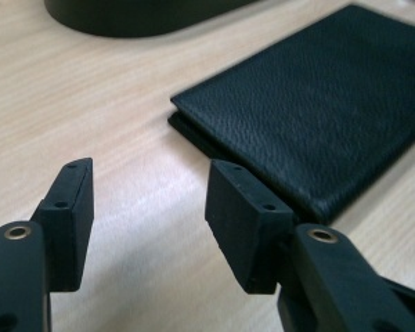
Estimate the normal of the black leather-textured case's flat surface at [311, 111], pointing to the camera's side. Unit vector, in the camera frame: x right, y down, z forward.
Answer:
[0.21, -0.59, -0.78]
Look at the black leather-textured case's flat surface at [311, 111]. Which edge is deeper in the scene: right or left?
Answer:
right
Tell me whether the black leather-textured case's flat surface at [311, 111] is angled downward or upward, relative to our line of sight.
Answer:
up
